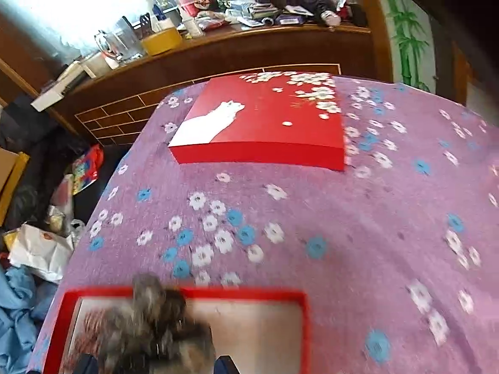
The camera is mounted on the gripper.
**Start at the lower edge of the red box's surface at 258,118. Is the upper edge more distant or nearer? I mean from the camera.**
more distant

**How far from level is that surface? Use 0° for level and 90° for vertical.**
1 degree

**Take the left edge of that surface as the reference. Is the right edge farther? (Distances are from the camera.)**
no

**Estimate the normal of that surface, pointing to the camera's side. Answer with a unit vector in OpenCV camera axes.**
(-0.19, -0.68, -0.71)

